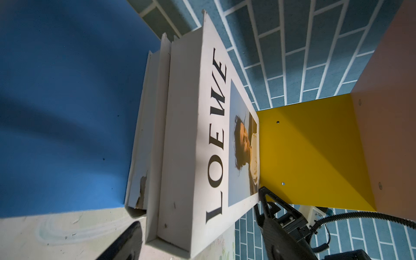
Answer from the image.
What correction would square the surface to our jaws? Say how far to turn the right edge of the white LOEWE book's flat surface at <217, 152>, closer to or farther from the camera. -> turn it closer to the camera by 59°
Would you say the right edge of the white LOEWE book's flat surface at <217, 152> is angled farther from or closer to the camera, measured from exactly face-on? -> farther from the camera
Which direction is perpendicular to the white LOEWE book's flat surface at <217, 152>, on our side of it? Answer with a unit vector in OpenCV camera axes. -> (0.88, -0.11, -0.47)
